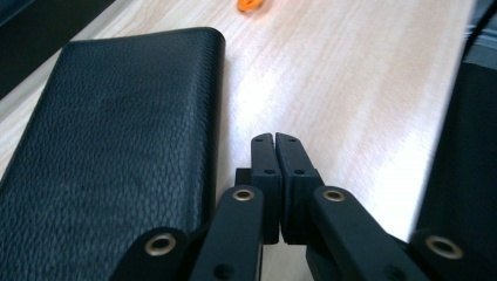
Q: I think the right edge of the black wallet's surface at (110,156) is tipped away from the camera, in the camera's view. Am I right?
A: No.
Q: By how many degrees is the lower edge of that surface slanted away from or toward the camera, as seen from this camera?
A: Toward the camera by 27°.
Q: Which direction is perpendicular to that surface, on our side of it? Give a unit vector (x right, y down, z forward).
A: [-0.08, -0.44, -0.89]
